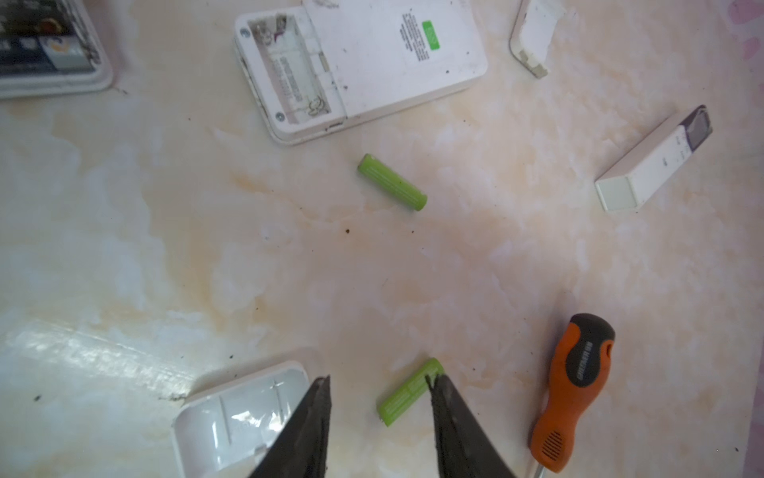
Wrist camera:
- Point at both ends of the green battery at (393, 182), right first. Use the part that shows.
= (424, 205) and (362, 160)
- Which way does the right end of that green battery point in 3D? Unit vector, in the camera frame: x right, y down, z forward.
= x=0.82, y=0.48, z=0.31
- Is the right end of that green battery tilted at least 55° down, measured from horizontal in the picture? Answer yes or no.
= no
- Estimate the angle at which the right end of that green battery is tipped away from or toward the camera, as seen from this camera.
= away from the camera by 15°
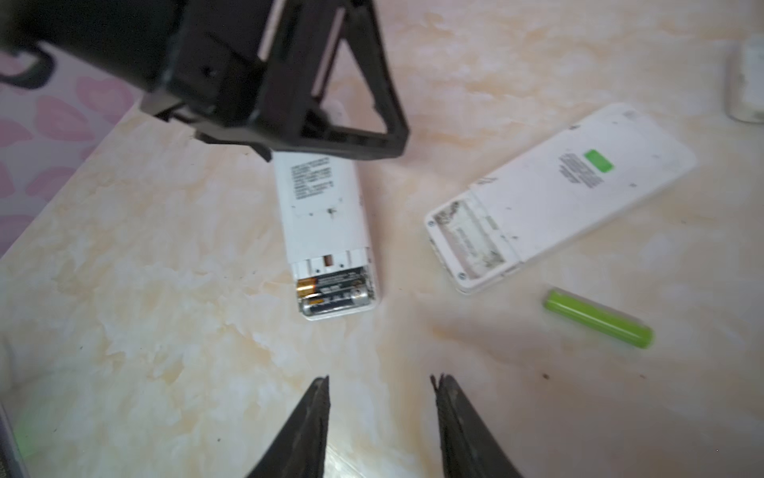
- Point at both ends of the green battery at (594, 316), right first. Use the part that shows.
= (652, 341) and (547, 296)
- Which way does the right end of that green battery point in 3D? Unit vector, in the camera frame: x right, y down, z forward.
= x=0.84, y=0.35, z=-0.42
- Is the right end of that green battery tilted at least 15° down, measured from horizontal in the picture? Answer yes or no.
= yes
